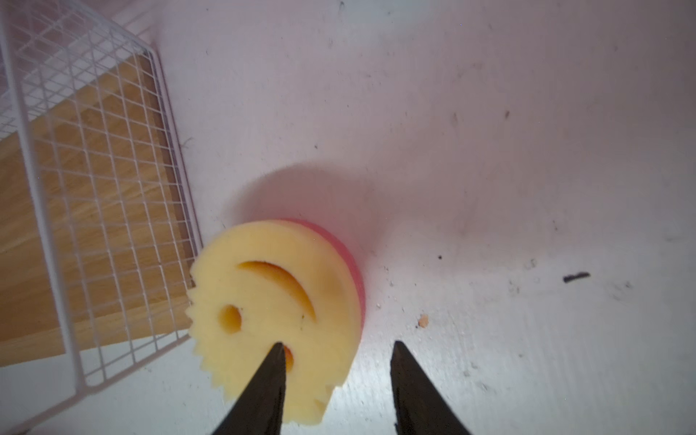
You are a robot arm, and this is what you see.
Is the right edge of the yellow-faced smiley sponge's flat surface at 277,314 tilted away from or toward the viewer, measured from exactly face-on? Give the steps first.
Normal (right, down, forward): [-0.21, 0.06, -0.98]
Result: Toward the viewer.
